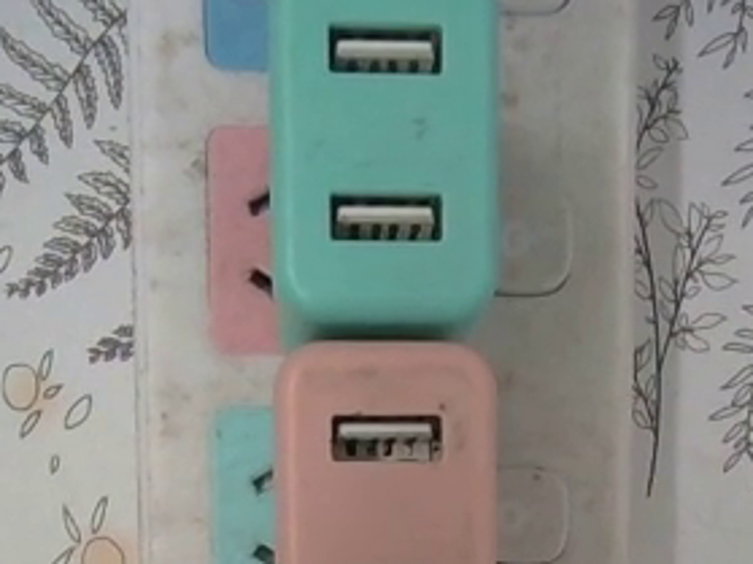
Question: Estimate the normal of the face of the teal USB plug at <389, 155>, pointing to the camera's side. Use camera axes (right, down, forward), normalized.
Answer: [0.07, -0.20, -0.98]

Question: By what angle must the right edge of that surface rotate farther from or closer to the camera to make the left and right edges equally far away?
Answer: turn it closer to the camera by 5 deg

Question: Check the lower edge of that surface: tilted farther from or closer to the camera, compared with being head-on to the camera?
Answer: closer

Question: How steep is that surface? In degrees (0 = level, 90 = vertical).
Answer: 2 deg

